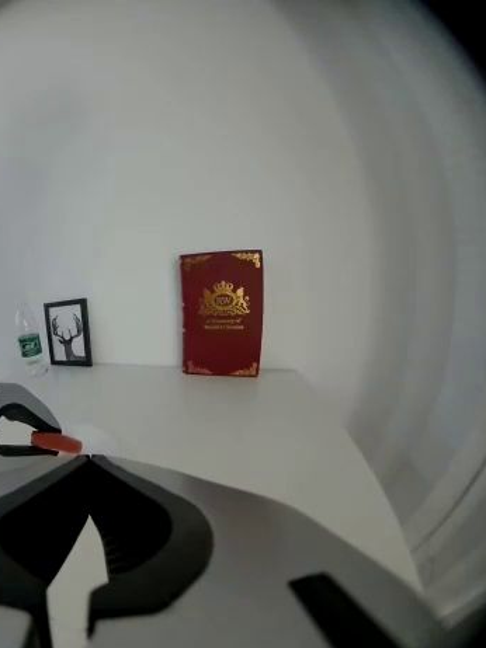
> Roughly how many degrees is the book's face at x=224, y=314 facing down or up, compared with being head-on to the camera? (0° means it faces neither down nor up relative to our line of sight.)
Down by 7°.
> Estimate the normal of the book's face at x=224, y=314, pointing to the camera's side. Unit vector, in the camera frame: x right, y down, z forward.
(0.14, 0.16, -0.98)
